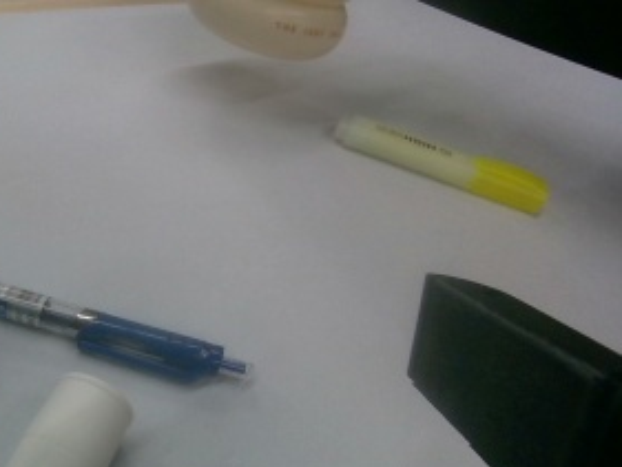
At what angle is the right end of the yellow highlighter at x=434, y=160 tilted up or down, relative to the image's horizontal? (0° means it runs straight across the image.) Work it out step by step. Ends: right x=546, y=199; left x=338, y=126
Result: Down by 19 deg.
